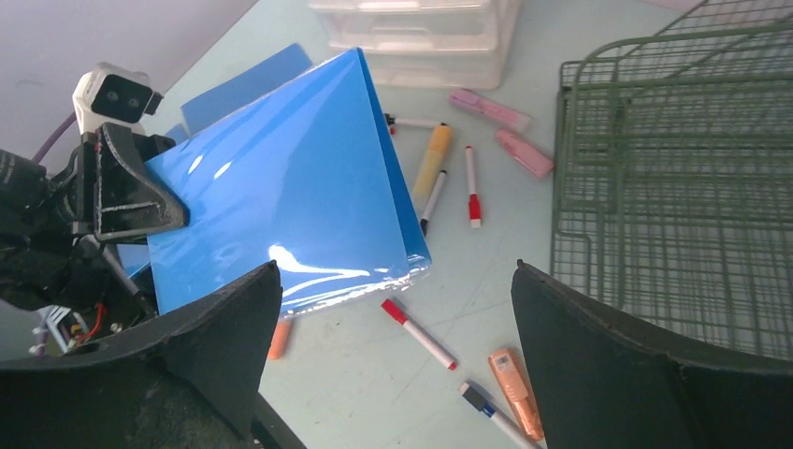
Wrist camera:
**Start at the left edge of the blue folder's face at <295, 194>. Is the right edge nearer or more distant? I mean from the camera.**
Nearer.

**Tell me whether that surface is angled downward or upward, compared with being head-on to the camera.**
Upward.

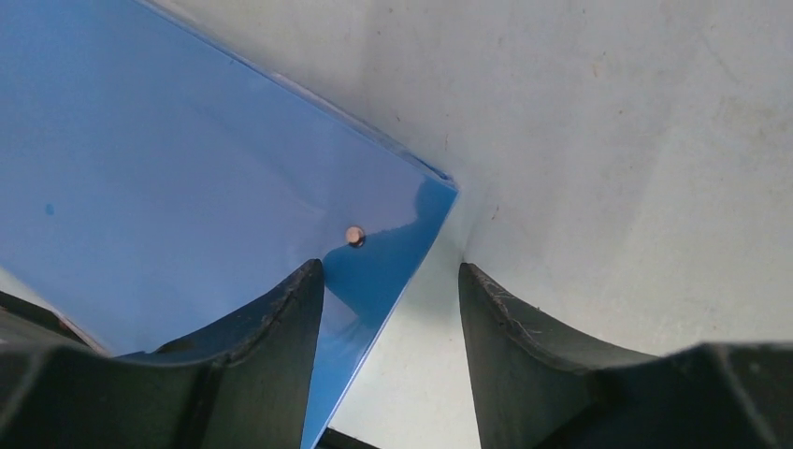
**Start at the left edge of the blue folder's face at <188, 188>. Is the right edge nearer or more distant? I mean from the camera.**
Nearer.

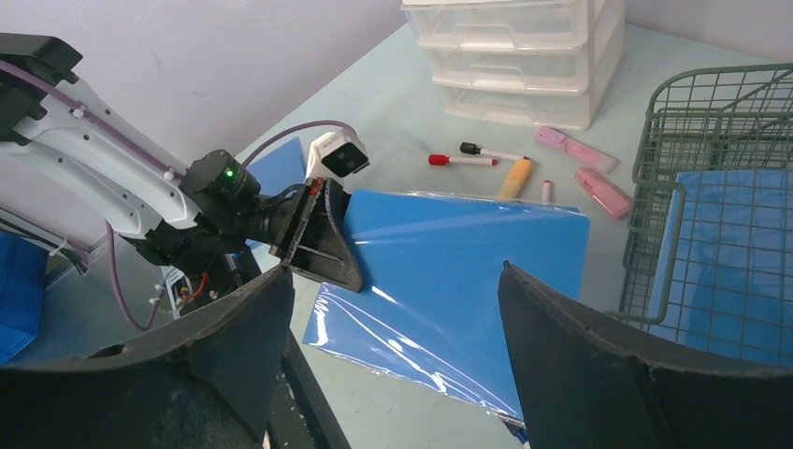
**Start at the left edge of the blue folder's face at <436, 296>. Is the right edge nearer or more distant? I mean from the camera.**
Nearer.

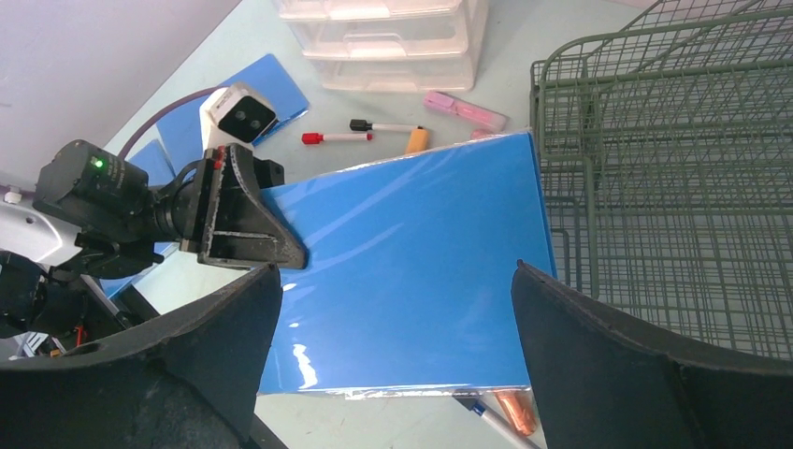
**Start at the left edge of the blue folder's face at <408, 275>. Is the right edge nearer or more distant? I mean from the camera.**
Nearer.

